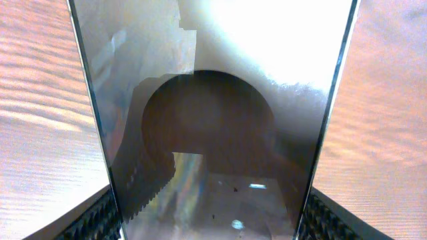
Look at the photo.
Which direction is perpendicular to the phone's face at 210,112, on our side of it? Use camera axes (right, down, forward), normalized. (-0.03, 0.35, -0.94)
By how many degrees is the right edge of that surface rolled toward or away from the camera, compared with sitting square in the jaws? 1 degree toward the camera.
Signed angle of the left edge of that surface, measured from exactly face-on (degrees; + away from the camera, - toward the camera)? 3
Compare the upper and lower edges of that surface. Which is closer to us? The upper edge.
